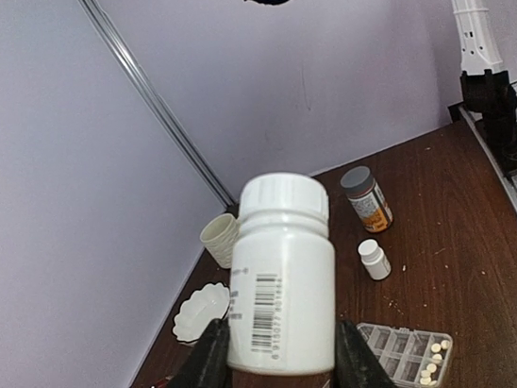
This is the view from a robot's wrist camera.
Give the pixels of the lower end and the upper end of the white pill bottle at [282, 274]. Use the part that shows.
[278, 375] and [286, 173]
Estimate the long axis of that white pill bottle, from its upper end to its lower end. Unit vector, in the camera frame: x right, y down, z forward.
(-0.07, 0.88, -0.46)
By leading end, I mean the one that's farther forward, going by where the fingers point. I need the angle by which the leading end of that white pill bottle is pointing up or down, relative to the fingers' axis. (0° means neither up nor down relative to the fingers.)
Up by 34 deg.
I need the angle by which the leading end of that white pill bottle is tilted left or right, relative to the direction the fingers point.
Right by 2 deg.
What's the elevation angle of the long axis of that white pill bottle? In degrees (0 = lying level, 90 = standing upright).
26 deg.
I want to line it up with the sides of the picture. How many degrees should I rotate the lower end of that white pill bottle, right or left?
Turn it right by 2 deg.
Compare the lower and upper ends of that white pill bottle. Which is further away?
The upper end.
